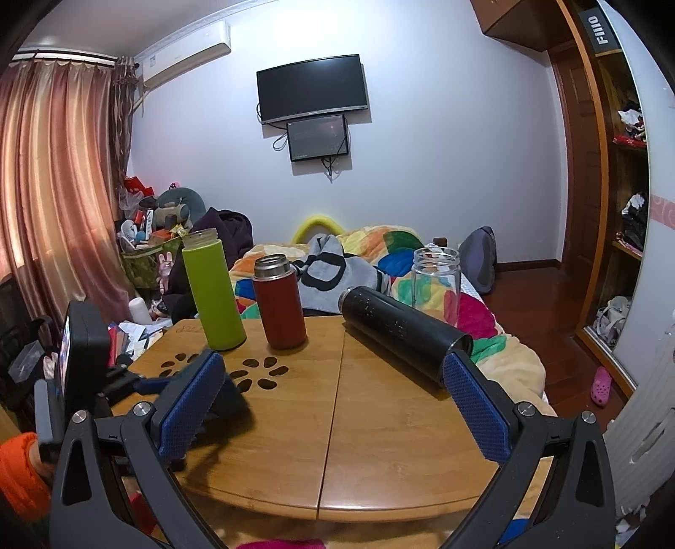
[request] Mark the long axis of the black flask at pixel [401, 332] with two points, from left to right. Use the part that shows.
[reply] [341, 294] and [461, 369]
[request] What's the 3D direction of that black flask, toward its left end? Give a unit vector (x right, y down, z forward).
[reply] x=-0.49, y=-0.26, z=0.83
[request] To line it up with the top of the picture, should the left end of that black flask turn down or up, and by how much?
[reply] Turn it 32° down.
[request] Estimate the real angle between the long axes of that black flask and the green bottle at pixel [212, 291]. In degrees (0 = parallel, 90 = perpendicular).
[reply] 88°.
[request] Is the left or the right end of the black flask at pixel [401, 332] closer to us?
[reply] Right.
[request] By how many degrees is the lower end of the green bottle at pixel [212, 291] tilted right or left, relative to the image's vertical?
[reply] 14° right.
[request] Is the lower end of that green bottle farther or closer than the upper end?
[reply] Farther.
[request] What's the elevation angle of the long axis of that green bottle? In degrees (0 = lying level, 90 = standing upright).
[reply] 88°.
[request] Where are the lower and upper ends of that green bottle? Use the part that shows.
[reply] [230, 350] and [199, 230]
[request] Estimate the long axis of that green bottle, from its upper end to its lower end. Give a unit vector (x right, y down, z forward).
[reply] x=0.10, y=0.95, z=0.30
